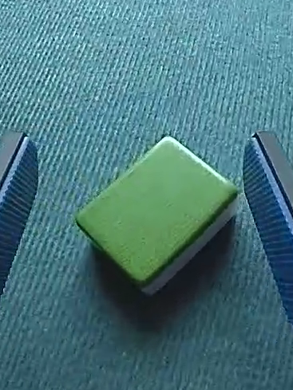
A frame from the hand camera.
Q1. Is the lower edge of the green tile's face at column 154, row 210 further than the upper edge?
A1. No.

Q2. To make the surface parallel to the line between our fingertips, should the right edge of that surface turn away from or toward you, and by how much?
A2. Turn it away from me by 7 degrees.

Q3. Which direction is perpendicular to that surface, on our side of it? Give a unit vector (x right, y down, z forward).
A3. [-0.12, -0.34, -0.93]

